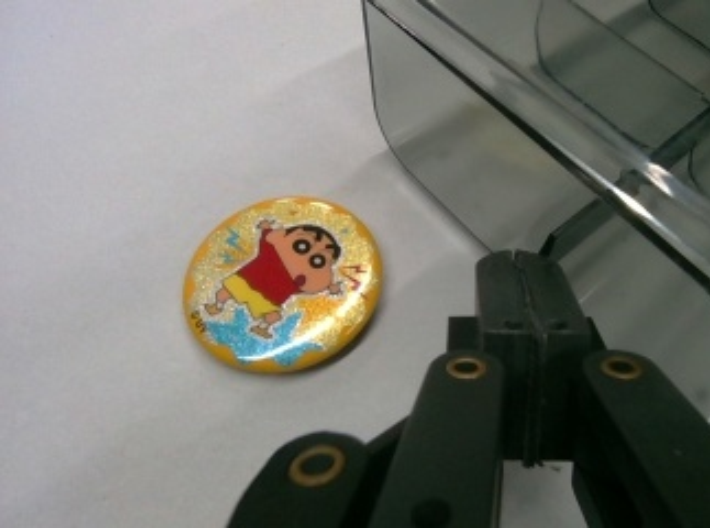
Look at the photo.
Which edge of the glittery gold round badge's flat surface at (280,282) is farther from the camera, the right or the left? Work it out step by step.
Normal (right, down, forward): [-0.11, -0.45, -0.89]
Result: The left edge.
